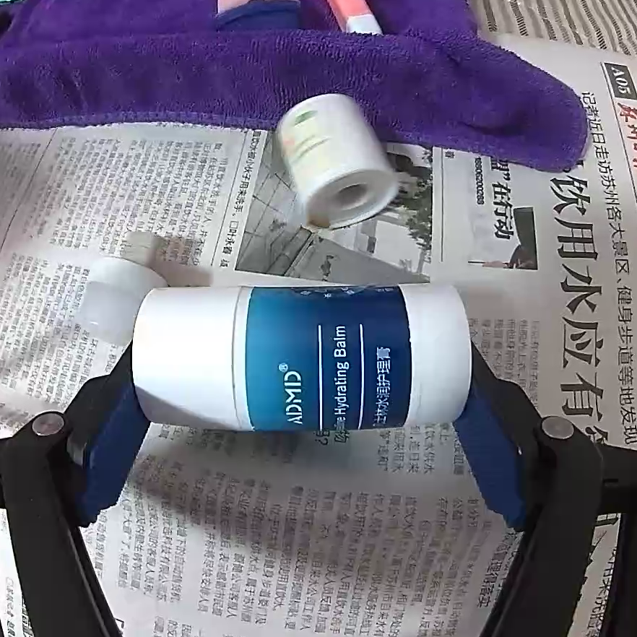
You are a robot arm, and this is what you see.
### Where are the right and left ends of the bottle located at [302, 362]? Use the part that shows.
[471, 353] and [132, 356]

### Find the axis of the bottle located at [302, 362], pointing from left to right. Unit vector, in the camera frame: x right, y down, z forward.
x=1.00, y=-0.01, z=0.02

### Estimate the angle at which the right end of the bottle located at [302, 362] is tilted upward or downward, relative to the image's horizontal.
0 degrees

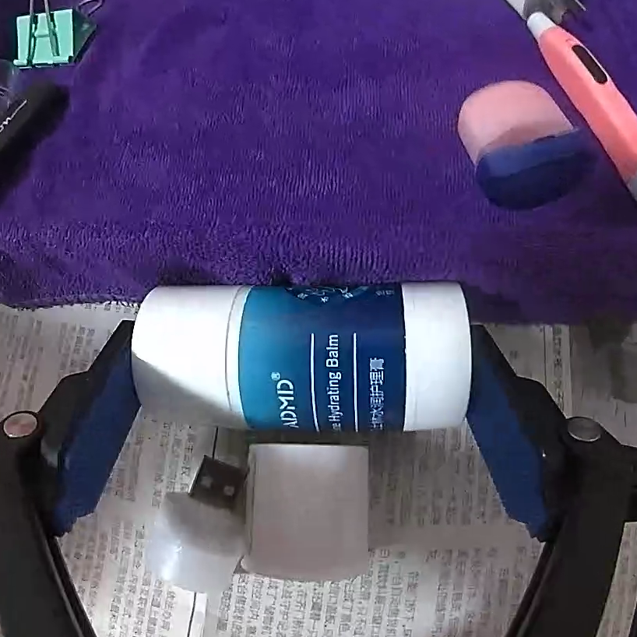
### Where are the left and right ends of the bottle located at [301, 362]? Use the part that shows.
[131, 357] and [471, 353]

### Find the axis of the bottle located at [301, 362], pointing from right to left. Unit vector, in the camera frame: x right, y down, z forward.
x=-0.99, y=0.03, z=0.11

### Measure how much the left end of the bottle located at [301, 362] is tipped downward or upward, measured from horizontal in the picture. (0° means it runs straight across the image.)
1 degree down

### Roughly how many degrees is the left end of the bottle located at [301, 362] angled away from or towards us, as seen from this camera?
9 degrees away

